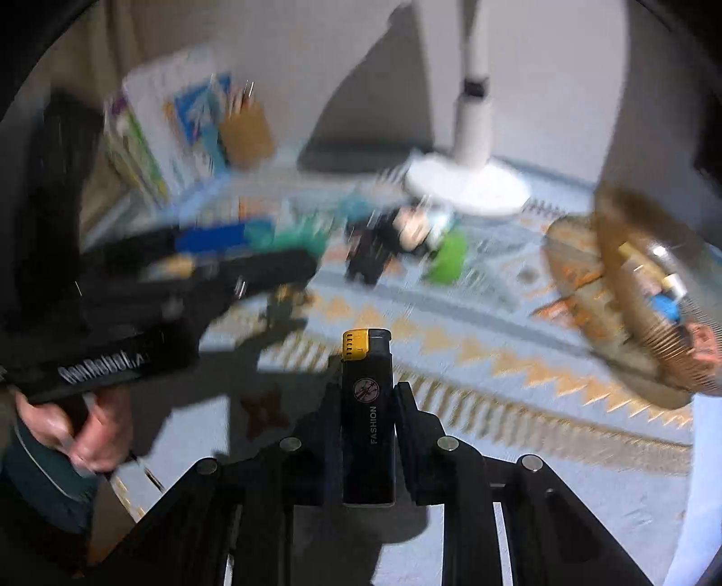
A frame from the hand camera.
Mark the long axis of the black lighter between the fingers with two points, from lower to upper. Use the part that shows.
column 370, row 506 and column 366, row 328

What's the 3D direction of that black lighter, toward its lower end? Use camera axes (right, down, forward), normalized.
x=0.01, y=0.83, z=-0.55

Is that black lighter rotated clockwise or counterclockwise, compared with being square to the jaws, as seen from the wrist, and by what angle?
1 deg counterclockwise.

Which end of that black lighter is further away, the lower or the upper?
Upper.

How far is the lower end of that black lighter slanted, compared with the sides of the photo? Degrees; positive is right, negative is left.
1

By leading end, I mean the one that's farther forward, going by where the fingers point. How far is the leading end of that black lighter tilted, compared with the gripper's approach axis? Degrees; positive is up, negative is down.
47

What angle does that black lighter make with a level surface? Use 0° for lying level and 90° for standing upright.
7 deg.

